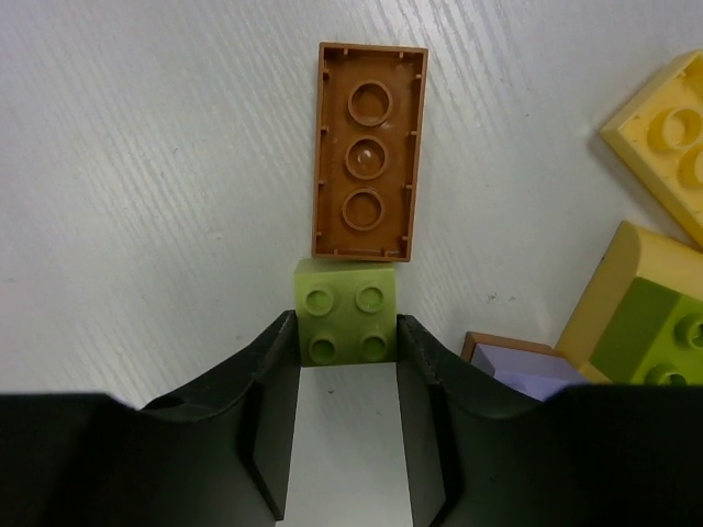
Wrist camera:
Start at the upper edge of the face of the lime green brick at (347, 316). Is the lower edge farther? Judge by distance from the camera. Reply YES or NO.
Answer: YES
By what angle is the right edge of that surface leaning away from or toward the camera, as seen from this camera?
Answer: Away from the camera by 1°.
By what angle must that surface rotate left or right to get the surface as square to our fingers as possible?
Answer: Turn it left by 2°.
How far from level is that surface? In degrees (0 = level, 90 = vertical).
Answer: 4°.
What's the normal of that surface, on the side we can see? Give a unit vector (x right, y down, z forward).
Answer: [0.02, 0.17, -0.98]
